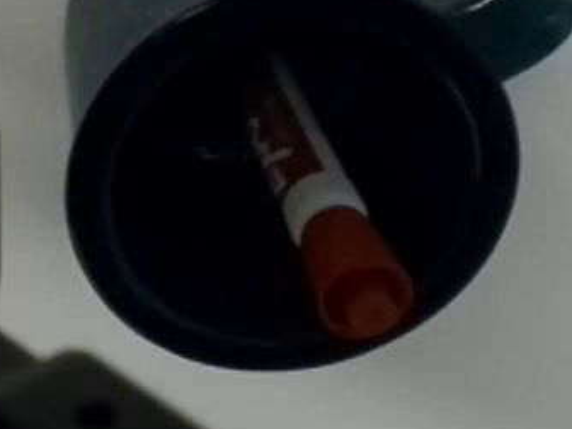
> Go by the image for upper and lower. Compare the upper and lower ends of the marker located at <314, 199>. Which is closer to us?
Lower.
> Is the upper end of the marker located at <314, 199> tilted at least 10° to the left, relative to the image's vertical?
Yes.
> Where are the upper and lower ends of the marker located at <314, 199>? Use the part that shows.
<252, 69> and <380, 335>
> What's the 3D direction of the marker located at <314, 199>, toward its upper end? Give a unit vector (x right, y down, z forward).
[-0.26, -0.60, 0.76]
